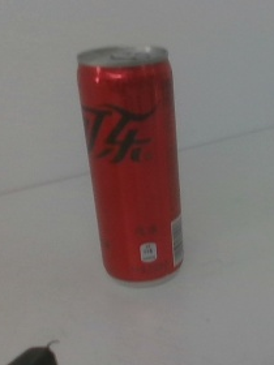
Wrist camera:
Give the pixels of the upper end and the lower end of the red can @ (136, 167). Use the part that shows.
(124, 46) and (146, 282)

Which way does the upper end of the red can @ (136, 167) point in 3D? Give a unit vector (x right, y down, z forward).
(-0.08, -0.91, -0.40)

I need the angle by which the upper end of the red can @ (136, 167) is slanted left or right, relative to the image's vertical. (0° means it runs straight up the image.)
Left by 5 deg.

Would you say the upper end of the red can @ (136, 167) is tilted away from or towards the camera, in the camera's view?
Towards.

